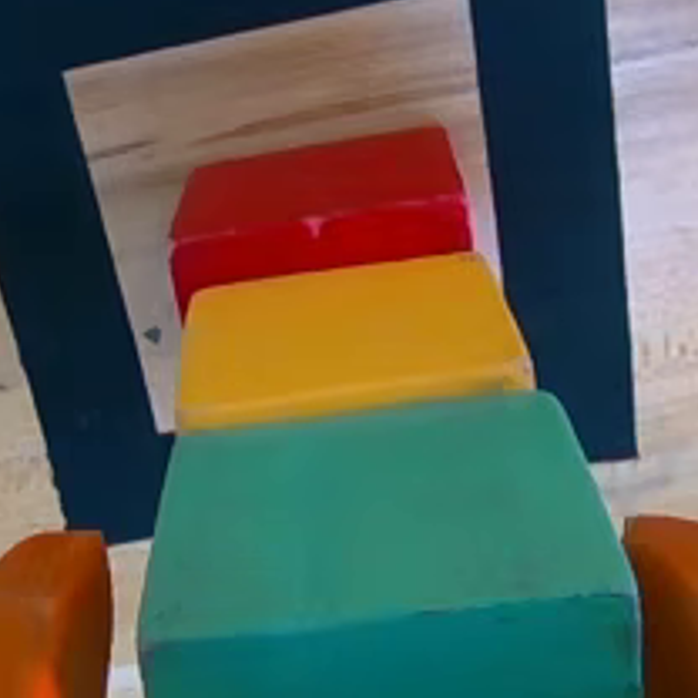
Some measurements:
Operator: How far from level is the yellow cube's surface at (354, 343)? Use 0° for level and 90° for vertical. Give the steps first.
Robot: Normal (right, down, forward): (-0.10, -0.89, -0.45)
Up: (0.02, 0.37, -0.93)
Result: 85 deg.
